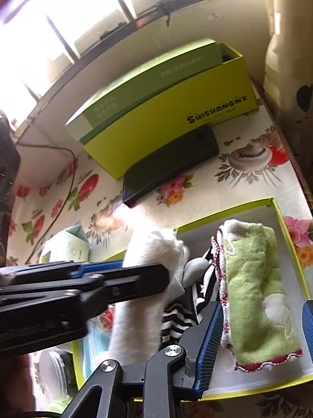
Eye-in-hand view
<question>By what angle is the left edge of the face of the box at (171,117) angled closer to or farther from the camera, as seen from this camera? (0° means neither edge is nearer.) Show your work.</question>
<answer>Normal (right, down, forward): [0.06, 0.76, -0.65]
Result: 3 degrees closer to the camera.</answer>
